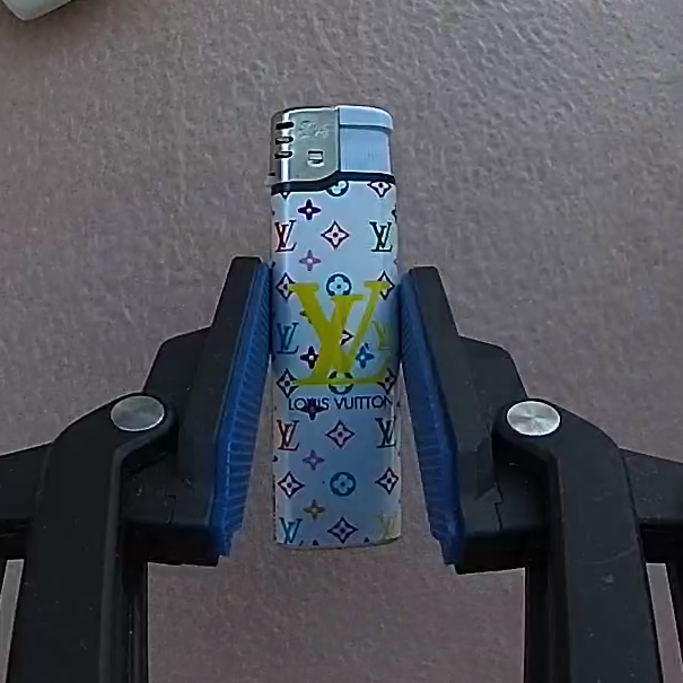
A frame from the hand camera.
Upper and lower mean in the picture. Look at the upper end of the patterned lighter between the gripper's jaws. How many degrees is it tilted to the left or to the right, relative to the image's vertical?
to the left by 1 degree

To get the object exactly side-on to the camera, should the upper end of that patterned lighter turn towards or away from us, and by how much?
turn it towards us by 1 degree

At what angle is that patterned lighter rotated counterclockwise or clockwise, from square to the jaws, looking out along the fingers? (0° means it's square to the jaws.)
counterclockwise by 1 degree

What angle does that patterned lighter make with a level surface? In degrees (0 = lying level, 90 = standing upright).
4 degrees

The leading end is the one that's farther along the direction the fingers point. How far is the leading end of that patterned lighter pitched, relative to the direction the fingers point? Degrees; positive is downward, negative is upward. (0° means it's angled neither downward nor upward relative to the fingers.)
-55

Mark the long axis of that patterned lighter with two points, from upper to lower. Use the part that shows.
(331, 106) and (337, 548)

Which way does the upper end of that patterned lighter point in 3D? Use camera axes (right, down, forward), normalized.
(-0.01, -1.00, 0.00)

